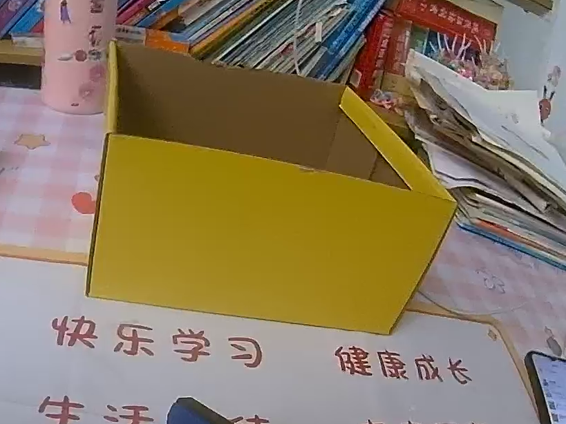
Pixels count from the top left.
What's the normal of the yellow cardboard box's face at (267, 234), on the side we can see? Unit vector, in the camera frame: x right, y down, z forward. x=0.24, y=0.54, z=-0.81
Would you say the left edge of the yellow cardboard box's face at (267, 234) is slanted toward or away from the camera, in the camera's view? toward
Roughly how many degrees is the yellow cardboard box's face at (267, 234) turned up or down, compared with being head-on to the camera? 36 degrees down
